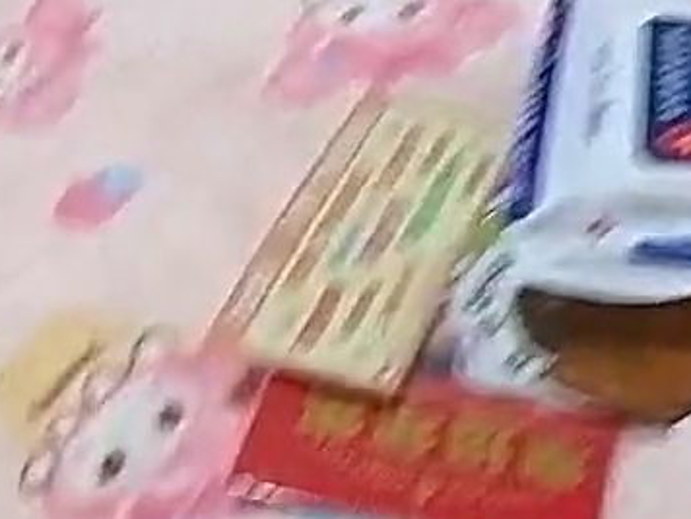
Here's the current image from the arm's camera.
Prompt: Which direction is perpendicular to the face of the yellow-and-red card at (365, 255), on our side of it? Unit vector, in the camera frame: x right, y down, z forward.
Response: (-0.01, -0.76, -0.65)

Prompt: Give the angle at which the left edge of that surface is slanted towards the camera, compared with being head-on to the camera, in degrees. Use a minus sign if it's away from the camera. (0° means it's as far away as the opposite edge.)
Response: 1

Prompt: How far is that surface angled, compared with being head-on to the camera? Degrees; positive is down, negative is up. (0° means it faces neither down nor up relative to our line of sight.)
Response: -49

